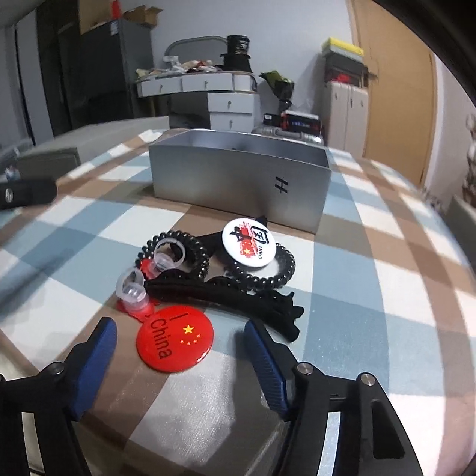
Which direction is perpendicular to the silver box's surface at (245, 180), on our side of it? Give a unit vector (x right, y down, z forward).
[-0.30, 0.52, -0.80]
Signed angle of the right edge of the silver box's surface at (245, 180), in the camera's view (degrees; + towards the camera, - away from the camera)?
16
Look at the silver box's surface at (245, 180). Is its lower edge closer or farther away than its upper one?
farther away
